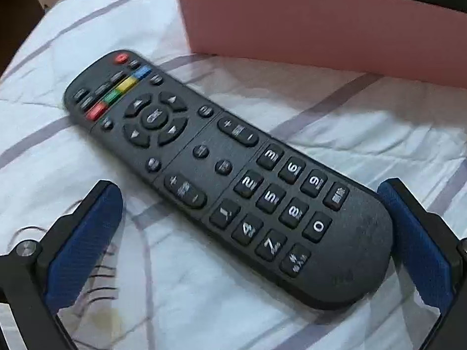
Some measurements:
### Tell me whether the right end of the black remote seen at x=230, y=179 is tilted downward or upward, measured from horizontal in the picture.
Down

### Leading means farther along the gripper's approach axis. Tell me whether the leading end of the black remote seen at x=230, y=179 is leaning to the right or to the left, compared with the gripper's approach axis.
Left

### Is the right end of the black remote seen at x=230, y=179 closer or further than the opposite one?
Closer

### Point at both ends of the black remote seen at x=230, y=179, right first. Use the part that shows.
x=384, y=277 and x=85, y=64

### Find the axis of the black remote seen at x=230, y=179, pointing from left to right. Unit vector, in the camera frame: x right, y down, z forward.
(0.78, 0.56, -0.29)

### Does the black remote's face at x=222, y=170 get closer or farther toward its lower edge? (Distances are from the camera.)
Closer

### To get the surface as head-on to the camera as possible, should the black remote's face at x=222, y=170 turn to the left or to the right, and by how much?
Turn it 7° right

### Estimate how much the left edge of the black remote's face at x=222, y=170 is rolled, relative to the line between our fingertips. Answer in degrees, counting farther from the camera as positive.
3

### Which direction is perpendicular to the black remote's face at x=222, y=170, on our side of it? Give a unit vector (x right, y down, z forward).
(-0.07, -0.38, -0.92)

